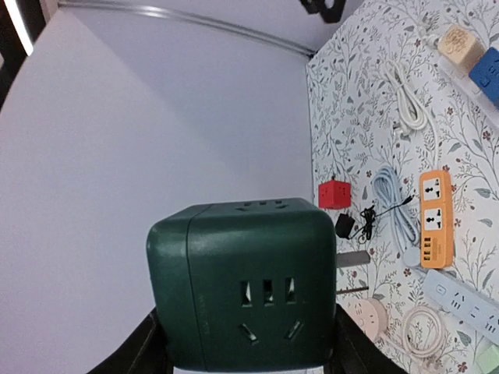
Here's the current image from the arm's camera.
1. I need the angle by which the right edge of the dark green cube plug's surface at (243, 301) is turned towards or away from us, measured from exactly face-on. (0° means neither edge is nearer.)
towards by 5°
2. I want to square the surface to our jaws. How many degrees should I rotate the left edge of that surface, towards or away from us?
turn it towards us by 3°
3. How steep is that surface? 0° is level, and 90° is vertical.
68°
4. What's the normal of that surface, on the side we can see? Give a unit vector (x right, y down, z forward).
x=-0.05, y=0.03, z=-1.00
